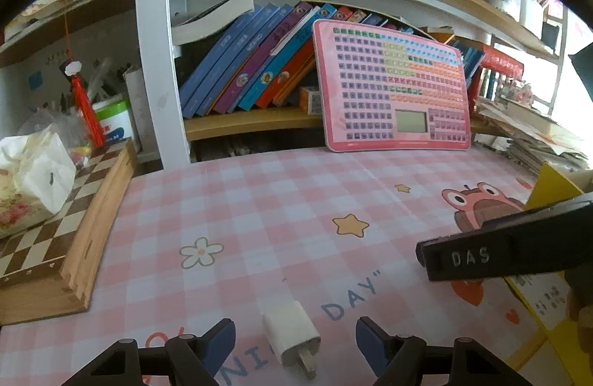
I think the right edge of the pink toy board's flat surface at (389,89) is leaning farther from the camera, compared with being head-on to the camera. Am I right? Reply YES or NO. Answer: YES
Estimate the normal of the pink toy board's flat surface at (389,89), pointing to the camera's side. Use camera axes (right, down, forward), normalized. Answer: [0.28, 0.12, -0.95]
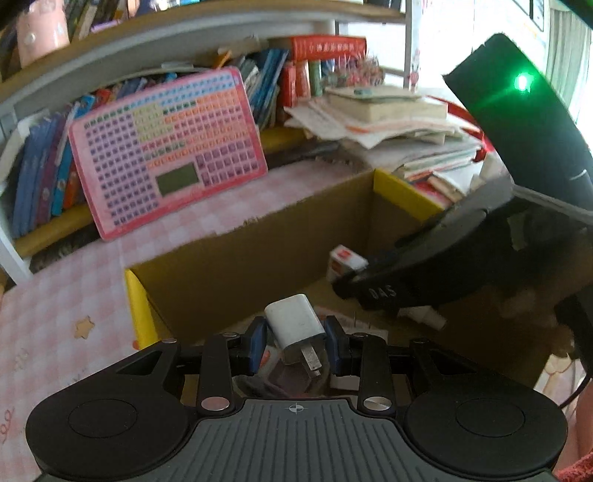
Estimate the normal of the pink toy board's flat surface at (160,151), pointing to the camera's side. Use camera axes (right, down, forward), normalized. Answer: [0.46, 0.19, -0.87]
